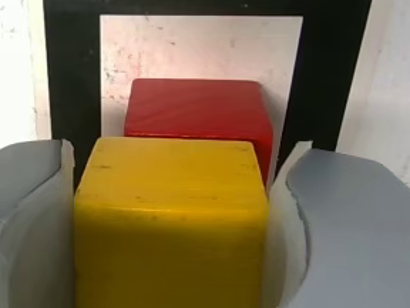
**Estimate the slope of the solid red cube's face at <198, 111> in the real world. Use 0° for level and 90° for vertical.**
89°.

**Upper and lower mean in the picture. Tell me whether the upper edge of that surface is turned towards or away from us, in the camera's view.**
Away.

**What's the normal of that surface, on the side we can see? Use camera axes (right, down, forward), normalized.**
x=0.08, y=-0.88, z=-0.46

